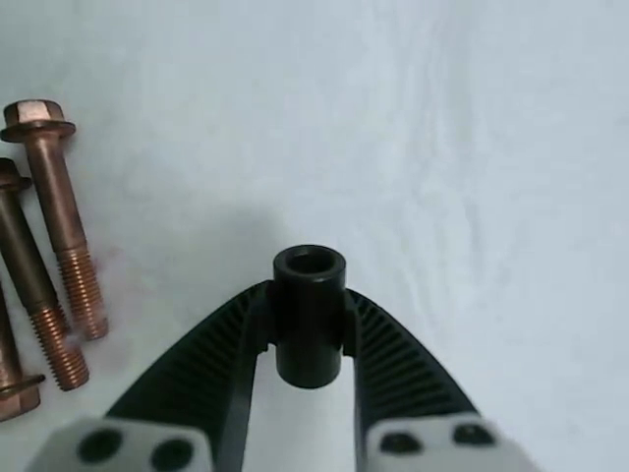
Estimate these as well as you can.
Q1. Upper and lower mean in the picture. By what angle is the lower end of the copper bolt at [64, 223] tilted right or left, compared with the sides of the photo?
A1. 15° right

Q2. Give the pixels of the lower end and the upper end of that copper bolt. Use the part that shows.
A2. [95, 339] and [31, 100]

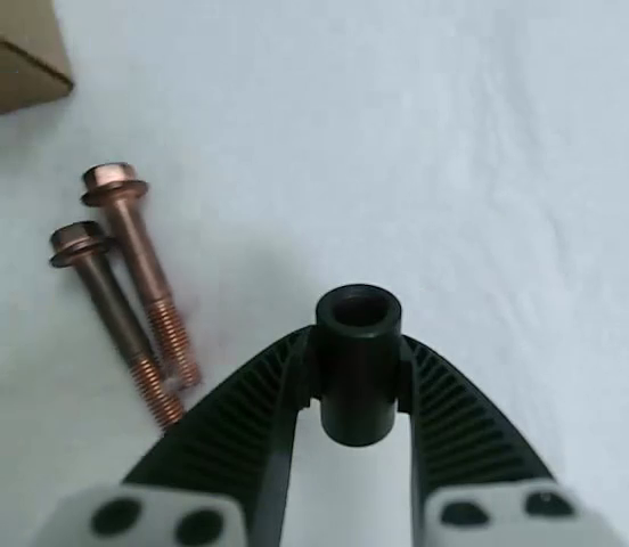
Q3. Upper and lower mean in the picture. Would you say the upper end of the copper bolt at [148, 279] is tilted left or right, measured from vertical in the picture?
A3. Left

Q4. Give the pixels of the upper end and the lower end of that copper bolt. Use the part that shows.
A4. [103, 164] and [191, 386]

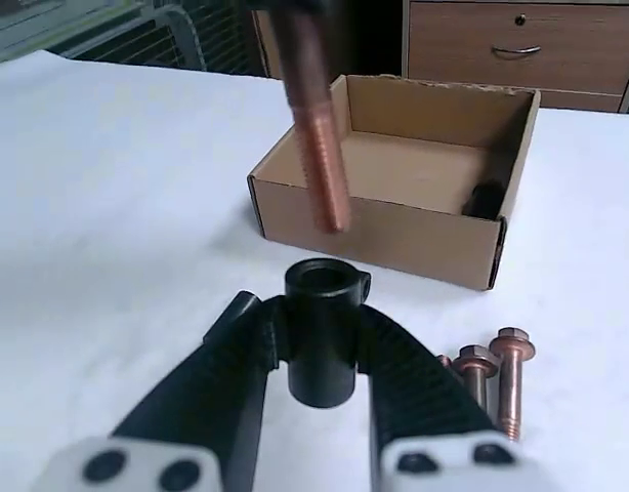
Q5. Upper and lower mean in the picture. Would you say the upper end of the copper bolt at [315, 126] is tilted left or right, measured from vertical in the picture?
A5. Left

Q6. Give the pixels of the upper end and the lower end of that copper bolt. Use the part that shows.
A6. [291, 5] and [336, 232]

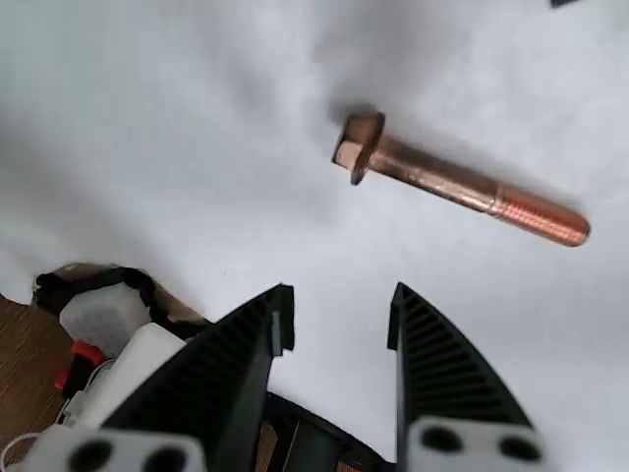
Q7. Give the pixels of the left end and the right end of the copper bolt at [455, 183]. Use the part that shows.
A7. [340, 135] and [587, 237]

